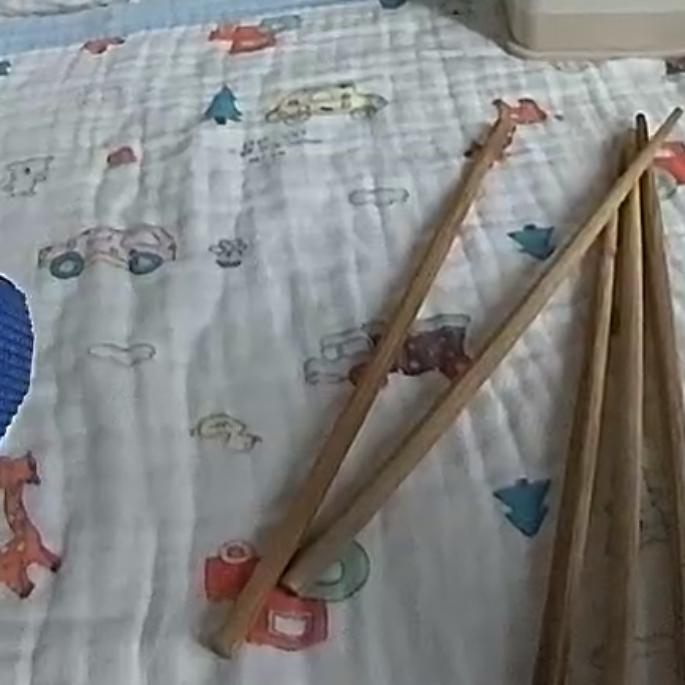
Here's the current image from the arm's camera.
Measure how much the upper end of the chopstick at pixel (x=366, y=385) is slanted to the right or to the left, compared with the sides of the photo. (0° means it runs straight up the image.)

Right by 27 deg.

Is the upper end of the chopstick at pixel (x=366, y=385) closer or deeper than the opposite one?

Deeper.

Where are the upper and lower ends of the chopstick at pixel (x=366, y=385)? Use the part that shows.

(x=506, y=107) and (x=221, y=655)

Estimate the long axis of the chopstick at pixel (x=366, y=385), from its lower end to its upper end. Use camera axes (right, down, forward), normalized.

x=0.40, y=-0.73, z=0.55

